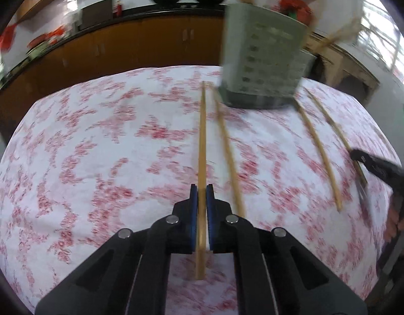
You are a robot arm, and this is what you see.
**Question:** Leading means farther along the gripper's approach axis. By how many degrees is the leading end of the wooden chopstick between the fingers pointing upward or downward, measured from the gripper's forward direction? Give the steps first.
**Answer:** Ends: upper (203, 81); lower (201, 279)
Axis, lower to upper (right, down, forward): [0.01, -0.80, 0.60]
Fingers: [-0.01, -0.30, 0.95]
Result: 36 degrees upward

